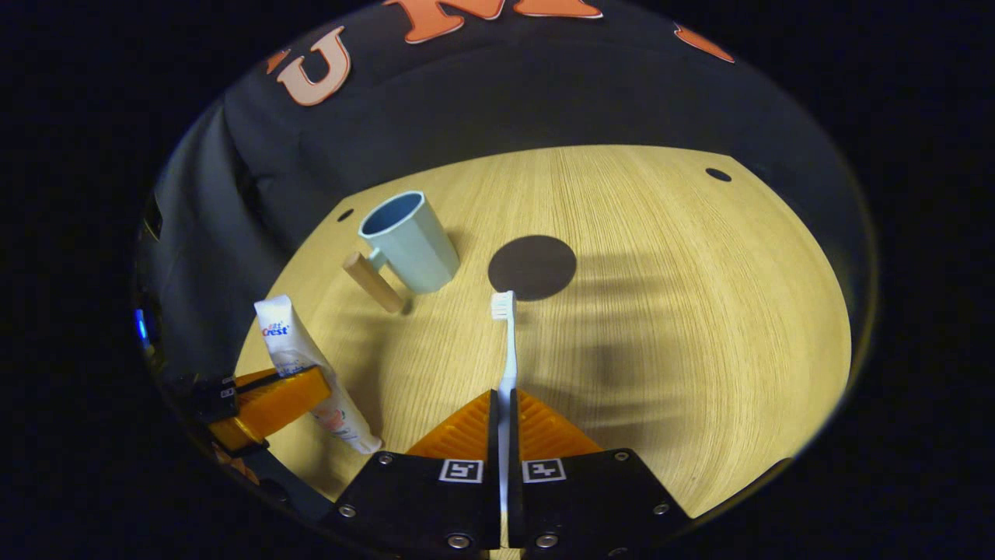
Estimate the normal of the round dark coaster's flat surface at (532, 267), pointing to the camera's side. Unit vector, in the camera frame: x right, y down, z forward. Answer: (-0.26, -0.58, -0.77)
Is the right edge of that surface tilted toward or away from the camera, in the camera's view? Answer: Toward
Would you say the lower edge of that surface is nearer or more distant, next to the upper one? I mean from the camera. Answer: Nearer
